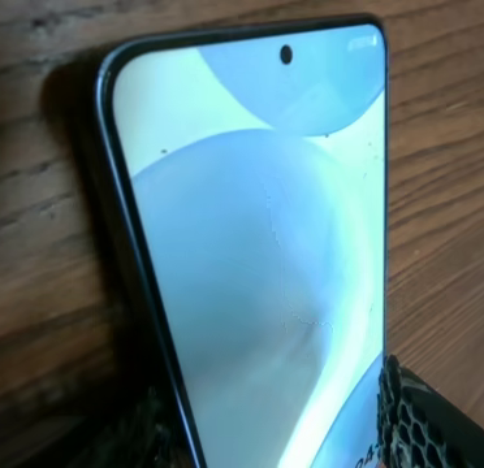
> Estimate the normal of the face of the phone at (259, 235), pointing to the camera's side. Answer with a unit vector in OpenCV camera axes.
(0.57, 0.21, -0.80)
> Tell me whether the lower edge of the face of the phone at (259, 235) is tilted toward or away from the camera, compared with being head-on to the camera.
away
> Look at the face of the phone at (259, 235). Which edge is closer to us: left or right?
left
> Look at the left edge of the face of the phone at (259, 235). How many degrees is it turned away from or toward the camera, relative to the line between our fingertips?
40 deg toward
